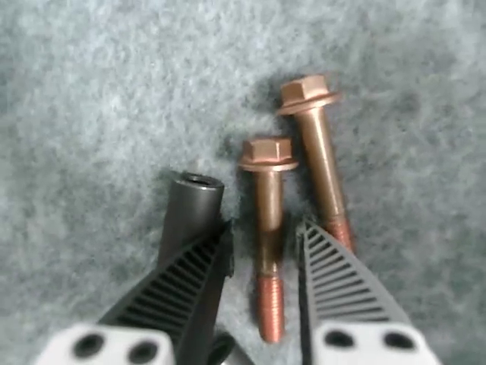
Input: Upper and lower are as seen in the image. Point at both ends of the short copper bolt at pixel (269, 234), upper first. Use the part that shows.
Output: (267, 137) and (270, 342)
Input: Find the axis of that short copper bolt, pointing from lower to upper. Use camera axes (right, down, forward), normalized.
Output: [-0.03, -0.98, -0.22]
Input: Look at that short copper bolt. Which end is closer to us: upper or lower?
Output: The upper end
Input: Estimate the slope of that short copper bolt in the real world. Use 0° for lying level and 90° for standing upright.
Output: 6°
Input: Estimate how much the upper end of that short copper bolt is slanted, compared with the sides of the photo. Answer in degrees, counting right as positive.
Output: -1
